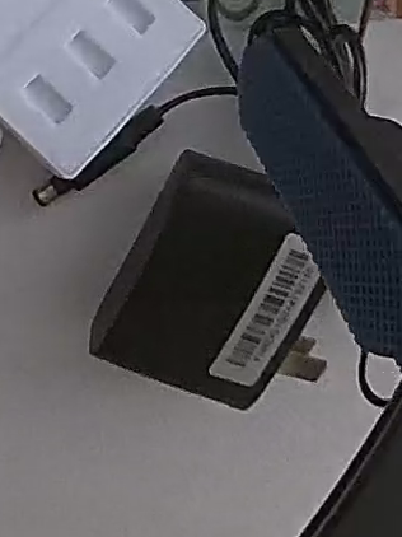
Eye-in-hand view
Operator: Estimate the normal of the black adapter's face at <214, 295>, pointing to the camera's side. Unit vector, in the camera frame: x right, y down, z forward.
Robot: (0.07, 0.34, -0.94)
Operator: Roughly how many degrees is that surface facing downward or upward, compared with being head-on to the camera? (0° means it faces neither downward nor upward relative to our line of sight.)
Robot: Downward by 22°
